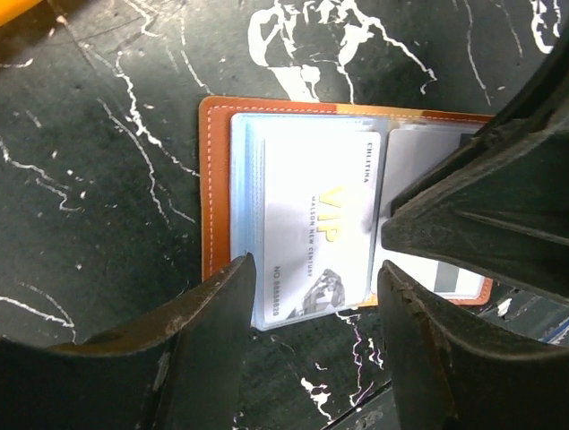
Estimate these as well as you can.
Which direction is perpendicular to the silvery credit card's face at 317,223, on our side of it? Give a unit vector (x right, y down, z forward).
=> (0.33, 0.28, -0.90)
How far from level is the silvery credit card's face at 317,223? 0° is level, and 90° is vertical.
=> 2 degrees
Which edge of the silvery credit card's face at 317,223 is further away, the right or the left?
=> the right edge
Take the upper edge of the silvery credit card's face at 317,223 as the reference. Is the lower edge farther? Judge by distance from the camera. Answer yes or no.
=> yes
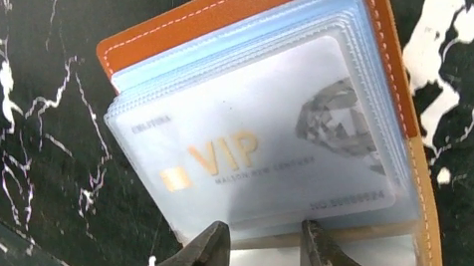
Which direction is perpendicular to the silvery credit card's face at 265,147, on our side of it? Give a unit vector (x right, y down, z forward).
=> (-0.42, 0.42, -0.81)
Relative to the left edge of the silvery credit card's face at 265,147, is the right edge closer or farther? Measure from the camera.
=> closer
